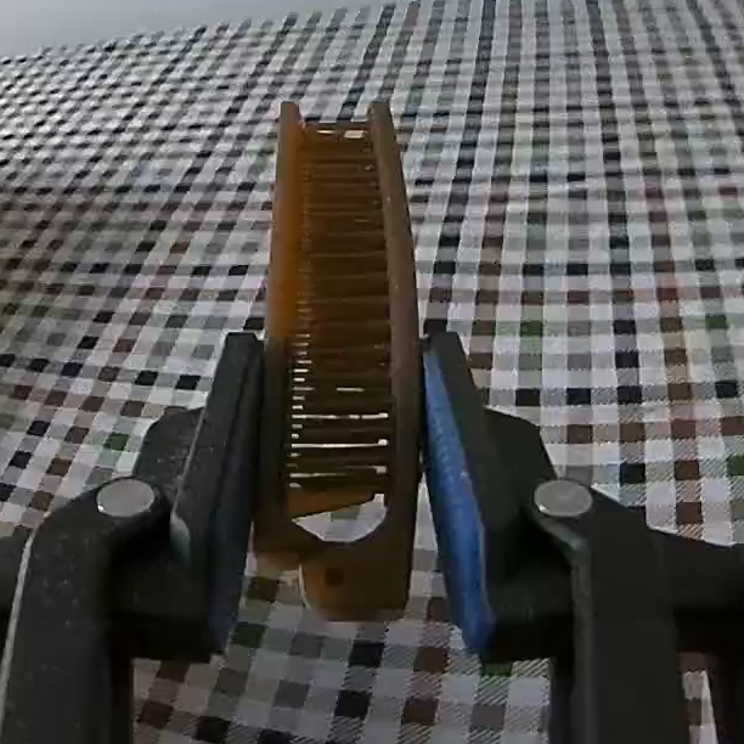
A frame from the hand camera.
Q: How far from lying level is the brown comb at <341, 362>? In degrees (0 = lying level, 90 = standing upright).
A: 14°
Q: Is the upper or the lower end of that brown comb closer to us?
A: the lower end
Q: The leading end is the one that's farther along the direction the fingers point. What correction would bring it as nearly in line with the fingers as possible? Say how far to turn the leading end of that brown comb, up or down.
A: turn it 33° down
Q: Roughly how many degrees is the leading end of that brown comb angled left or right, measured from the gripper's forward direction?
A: 3° right
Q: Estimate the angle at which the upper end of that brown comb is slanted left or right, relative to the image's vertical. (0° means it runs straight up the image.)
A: 2° right
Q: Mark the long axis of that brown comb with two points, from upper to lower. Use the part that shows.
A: <350, 102> and <330, 619>
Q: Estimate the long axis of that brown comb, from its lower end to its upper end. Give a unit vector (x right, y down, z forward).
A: (0.01, -0.90, 0.44)
